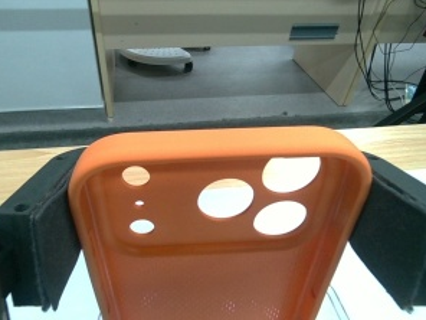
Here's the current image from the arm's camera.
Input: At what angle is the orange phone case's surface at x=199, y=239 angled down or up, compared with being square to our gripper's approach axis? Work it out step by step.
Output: Normal (right, down, forward): x=0.13, y=0.52, z=-0.84
Fingers: x=-0.10, y=-0.34, z=0.94
Result: down by 12°
